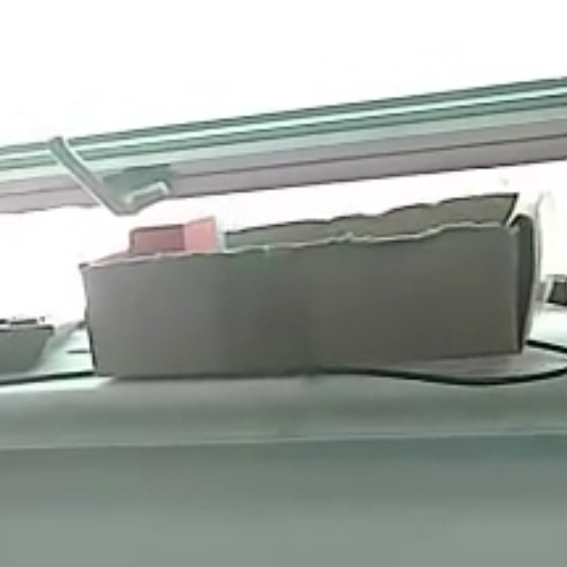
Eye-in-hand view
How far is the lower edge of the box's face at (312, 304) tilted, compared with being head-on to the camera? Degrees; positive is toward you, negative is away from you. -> -15
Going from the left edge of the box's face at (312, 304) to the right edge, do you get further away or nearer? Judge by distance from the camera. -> nearer
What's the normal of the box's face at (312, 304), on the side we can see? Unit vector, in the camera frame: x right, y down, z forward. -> x=-0.30, y=0.24, z=-0.92
